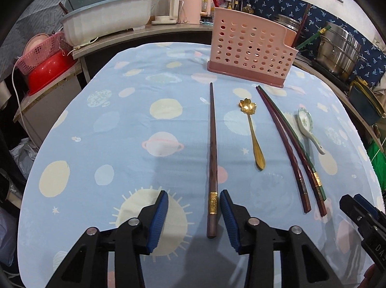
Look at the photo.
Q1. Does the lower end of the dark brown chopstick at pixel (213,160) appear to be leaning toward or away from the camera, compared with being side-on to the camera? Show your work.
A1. Ends: lower (211,238); upper (211,82)
Axis, upper to lower (right, down, forward): [-0.07, 0.76, -0.65]
Result: toward

